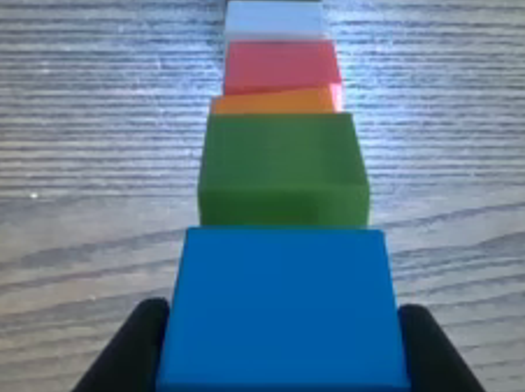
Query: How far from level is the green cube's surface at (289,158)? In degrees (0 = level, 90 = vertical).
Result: 86°
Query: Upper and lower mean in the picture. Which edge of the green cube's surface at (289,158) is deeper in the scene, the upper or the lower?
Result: upper
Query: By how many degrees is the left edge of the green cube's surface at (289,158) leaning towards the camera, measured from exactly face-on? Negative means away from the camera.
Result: 0
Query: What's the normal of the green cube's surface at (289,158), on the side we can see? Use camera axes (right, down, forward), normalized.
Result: [-0.02, -0.82, -0.57]
